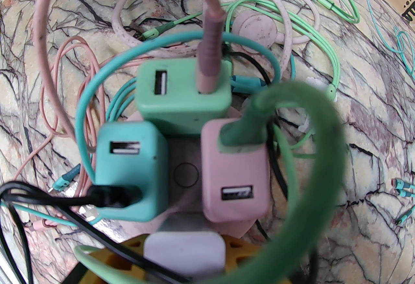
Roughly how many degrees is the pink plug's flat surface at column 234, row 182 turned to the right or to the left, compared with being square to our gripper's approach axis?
to the left by 8°
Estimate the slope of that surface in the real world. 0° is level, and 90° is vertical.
4°
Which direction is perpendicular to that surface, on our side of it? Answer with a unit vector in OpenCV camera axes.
(-0.01, -0.16, -0.99)
